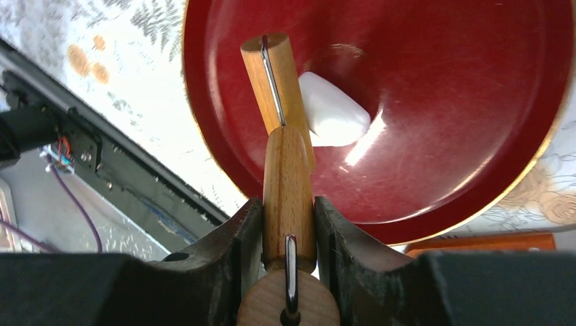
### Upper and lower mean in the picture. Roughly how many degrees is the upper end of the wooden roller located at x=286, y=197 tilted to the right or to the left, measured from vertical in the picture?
Left by 1 degree.

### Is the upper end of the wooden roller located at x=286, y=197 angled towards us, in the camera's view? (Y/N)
N

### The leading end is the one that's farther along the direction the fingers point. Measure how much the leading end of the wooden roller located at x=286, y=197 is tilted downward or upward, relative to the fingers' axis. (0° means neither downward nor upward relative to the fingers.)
Down by 6 degrees.

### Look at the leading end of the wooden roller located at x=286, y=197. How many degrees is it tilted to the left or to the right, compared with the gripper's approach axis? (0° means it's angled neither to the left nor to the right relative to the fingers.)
Left by 1 degree.

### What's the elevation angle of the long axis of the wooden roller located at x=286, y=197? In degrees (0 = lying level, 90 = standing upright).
59 degrees.

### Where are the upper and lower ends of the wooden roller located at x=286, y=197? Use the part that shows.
x=285, y=125 and x=288, y=272

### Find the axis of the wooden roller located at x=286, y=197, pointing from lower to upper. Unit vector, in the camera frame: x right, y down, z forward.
x=-0.02, y=-0.68, z=0.73

